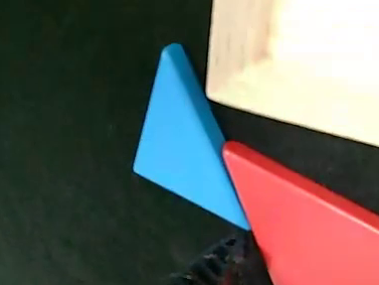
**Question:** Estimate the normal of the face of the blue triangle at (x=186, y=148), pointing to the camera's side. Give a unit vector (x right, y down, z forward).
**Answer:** x=-0.48, y=0.43, z=-0.76

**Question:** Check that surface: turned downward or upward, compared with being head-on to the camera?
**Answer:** Downward.

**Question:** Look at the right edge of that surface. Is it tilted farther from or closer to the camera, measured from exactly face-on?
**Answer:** Closer to the camera.

